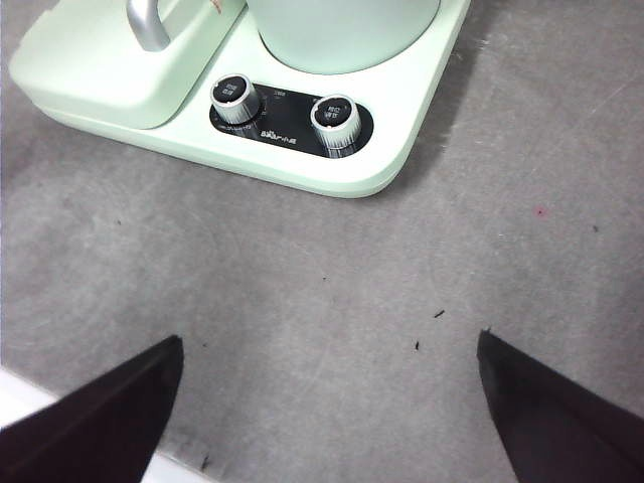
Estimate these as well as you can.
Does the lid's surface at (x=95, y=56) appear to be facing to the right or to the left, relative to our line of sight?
Left.
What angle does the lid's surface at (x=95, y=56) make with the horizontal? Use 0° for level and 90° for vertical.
2 degrees.
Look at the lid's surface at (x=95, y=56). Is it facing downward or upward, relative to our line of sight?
Up.
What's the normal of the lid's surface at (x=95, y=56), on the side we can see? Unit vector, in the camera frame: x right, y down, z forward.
x=-0.22, y=-0.40, z=-0.89
